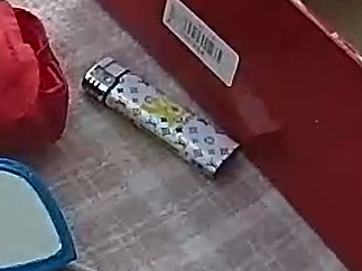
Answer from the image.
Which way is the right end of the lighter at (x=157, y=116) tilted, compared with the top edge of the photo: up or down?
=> down
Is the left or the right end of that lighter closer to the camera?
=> the right end
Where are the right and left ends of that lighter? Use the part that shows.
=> (x=227, y=164) and (x=87, y=68)
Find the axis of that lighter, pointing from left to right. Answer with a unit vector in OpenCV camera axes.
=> x=0.79, y=0.54, z=-0.28
